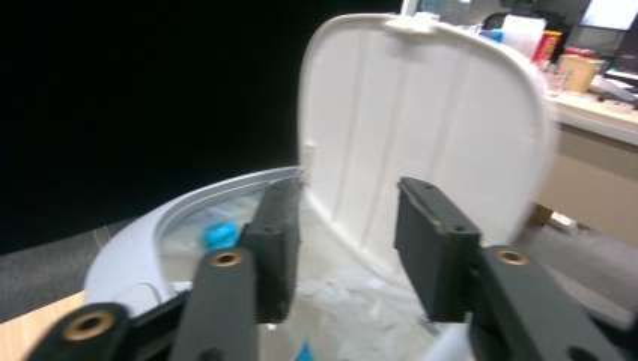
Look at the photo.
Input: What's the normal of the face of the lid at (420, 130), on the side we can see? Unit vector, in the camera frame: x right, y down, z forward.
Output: x=-0.80, y=0.24, z=-0.55
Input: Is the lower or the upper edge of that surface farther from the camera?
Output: The lower edge
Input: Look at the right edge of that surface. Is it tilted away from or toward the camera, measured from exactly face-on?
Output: Toward the camera
